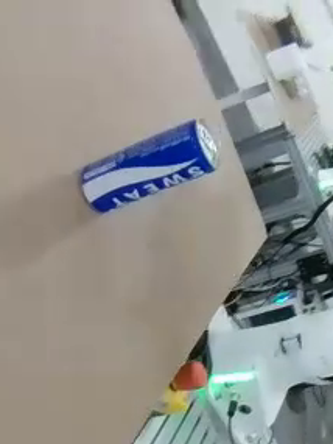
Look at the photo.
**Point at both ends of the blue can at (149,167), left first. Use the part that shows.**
(84,194) and (215,142)

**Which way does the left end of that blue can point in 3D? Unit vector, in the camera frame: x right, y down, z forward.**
x=-0.88, y=0.32, z=0.36

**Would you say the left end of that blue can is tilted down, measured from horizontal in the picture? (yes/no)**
yes

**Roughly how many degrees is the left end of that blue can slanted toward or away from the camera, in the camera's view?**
away by 21°

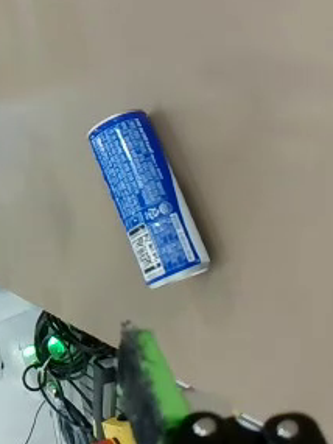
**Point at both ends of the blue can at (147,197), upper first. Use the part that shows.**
(111,116) and (181,280)

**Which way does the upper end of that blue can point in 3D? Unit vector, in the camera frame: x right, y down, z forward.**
x=-0.39, y=-0.91, z=0.14

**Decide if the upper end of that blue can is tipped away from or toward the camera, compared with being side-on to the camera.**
away

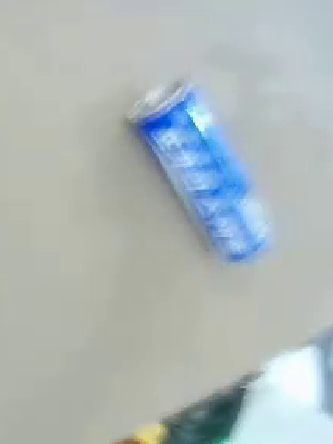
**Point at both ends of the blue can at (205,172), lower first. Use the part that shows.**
(248,259) and (155,88)

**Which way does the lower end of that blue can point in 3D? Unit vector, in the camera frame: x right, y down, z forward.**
x=0.46, y=0.79, z=0.41

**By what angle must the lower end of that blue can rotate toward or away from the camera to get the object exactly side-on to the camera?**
turn it toward the camera by 23°

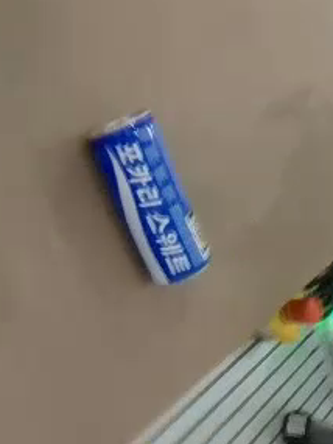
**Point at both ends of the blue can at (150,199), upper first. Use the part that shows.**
(119,118) and (183,279)

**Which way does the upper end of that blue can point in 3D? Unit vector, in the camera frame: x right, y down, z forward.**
x=-0.37, y=-0.89, z=-0.29

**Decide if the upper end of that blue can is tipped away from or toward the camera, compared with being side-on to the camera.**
toward

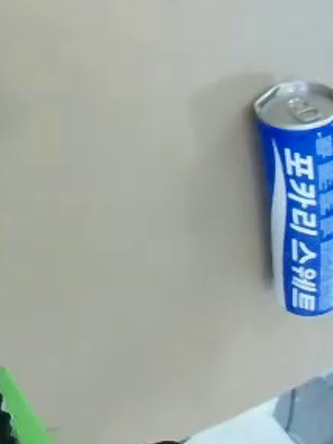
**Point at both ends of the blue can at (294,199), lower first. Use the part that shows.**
(296,317) and (279,82)

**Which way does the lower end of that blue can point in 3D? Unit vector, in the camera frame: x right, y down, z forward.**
x=0.16, y=0.86, z=0.48

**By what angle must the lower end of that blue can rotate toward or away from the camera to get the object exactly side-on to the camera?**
turn it toward the camera by 29°

